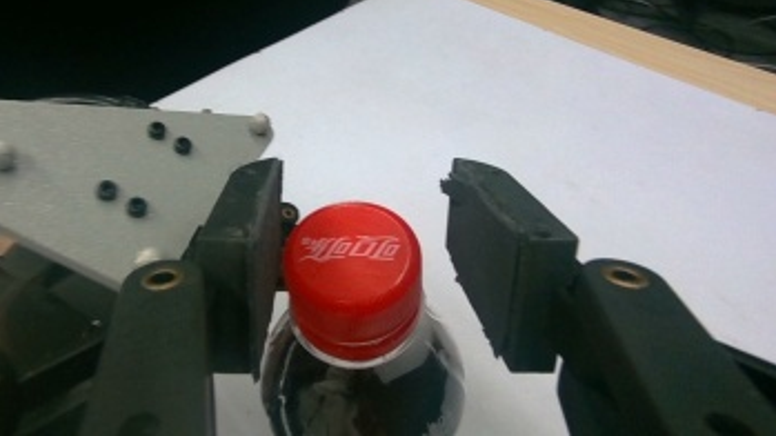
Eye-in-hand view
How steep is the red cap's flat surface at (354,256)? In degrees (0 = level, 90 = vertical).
4°
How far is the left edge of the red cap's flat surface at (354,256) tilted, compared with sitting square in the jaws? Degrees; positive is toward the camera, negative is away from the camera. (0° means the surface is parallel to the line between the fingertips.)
-4
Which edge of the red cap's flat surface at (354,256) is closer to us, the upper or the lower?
lower
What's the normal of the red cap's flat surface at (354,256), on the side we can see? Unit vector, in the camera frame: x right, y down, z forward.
x=0.03, y=-0.67, z=-0.75
